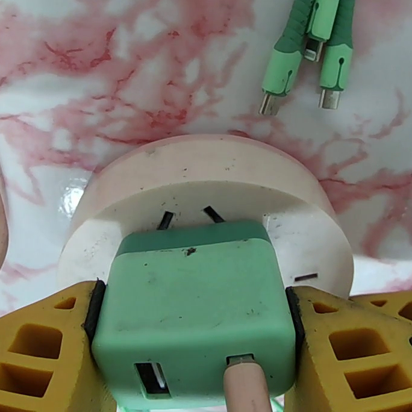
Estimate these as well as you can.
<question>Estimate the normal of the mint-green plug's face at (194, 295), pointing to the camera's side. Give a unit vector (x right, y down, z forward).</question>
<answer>[-0.11, -0.87, -0.49]</answer>
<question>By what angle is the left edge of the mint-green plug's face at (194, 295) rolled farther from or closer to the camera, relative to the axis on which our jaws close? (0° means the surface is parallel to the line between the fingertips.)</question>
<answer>8° farther from the camera</answer>
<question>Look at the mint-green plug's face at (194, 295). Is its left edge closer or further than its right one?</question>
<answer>further</answer>
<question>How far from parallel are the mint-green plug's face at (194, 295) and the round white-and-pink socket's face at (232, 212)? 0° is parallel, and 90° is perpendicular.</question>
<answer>85°</answer>
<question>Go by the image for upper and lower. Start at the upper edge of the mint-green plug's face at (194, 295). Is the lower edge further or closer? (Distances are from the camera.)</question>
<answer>closer</answer>
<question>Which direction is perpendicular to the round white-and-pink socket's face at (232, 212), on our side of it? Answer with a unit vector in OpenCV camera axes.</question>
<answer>[0.05, 0.56, -0.83]</answer>
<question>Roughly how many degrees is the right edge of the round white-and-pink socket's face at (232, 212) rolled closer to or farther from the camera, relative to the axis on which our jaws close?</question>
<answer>1° closer to the camera</answer>
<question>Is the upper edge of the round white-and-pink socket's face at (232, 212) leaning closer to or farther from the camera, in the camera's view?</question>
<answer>closer to the camera</answer>
